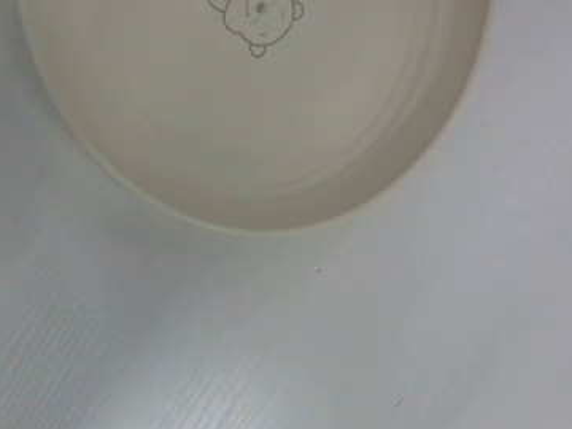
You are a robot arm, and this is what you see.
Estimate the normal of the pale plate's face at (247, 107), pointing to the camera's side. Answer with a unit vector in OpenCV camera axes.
[0.40, 0.00, -0.91]
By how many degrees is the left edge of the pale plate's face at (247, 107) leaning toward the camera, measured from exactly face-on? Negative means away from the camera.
20
